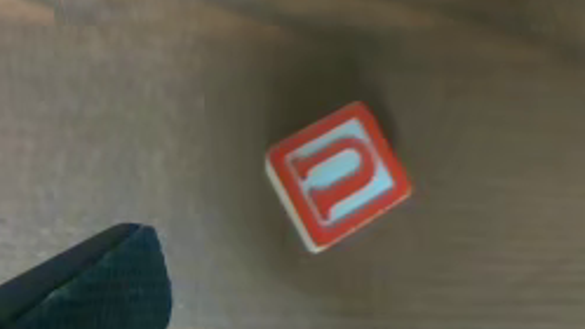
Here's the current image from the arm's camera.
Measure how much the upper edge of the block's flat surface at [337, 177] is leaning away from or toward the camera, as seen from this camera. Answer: 7° away
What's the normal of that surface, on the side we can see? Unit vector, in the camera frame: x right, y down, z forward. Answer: (0.02, -0.14, -0.99)
